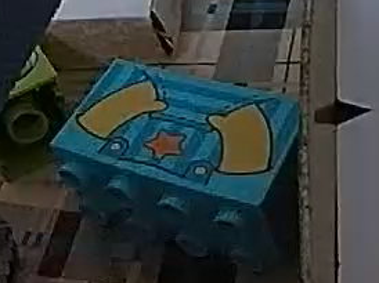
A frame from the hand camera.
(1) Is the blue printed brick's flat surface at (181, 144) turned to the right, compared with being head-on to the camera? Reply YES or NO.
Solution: NO
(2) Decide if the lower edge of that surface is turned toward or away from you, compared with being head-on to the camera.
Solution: toward
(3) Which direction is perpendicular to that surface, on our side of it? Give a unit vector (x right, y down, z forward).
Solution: (-0.24, -0.65, -0.72)
